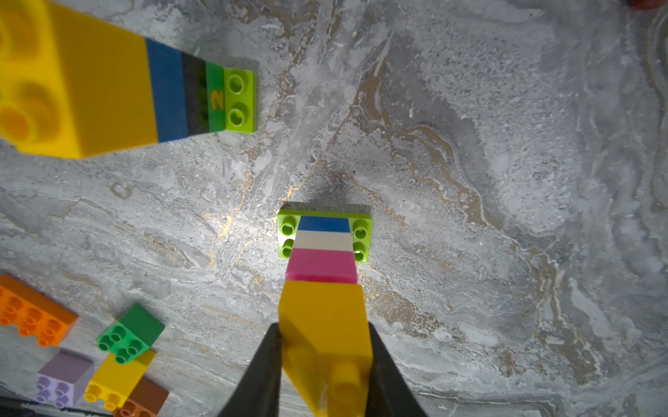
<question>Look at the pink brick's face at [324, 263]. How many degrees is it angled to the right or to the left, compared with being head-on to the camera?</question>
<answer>to the right by 6°</answer>
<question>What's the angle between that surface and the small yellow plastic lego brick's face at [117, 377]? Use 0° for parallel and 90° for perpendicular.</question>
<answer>54°</answer>
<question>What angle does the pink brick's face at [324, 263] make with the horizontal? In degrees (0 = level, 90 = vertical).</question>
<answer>88°</answer>
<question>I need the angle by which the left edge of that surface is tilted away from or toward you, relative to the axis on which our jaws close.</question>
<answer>toward me by 3°</answer>
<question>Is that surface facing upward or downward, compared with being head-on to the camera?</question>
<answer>upward</answer>
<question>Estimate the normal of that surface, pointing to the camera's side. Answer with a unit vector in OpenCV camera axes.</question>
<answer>(0.08, -0.92, -0.39)</answer>
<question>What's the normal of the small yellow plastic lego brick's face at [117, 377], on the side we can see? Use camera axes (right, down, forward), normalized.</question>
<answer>(0.48, -0.25, -0.84)</answer>
